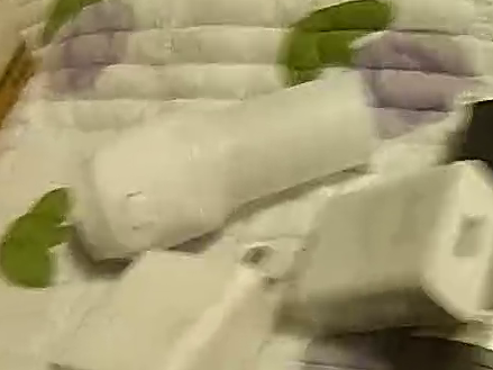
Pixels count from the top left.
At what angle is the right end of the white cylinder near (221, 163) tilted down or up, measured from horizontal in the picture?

Up by 20°

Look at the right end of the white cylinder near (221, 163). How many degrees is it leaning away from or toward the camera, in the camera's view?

Away by 4°

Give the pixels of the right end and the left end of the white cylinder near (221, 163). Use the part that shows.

(373, 113) and (74, 225)

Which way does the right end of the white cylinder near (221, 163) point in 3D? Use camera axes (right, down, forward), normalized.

x=0.94, y=-0.32, z=0.09

